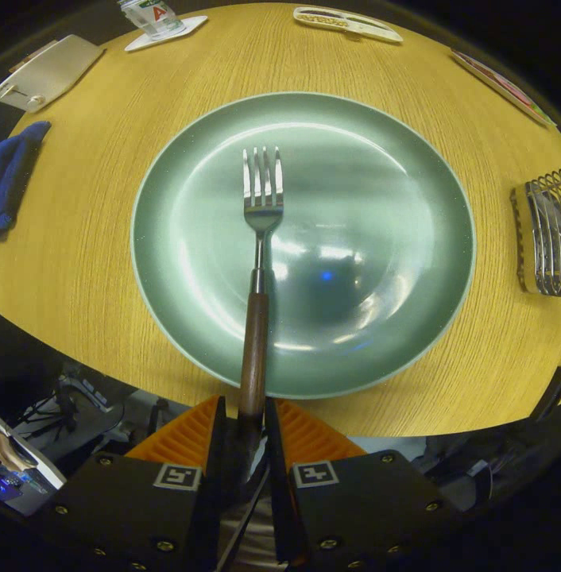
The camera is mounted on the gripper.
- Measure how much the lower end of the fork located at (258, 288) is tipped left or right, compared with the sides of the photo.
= left by 3 degrees
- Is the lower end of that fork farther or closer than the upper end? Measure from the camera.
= closer
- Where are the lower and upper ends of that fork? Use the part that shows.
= (248, 429) and (263, 146)
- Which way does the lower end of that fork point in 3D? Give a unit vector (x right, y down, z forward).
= [-0.03, 0.98, -0.22]
